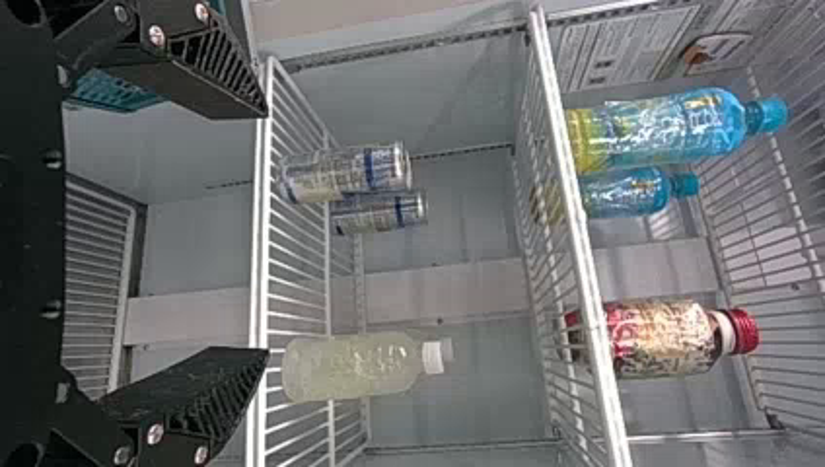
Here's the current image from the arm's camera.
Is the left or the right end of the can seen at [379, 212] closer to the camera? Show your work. Ends: right [426, 206]; left [330, 219]
Axis, left to right (right, down, forward): x=0.98, y=-0.13, z=-0.15
Result: Right.
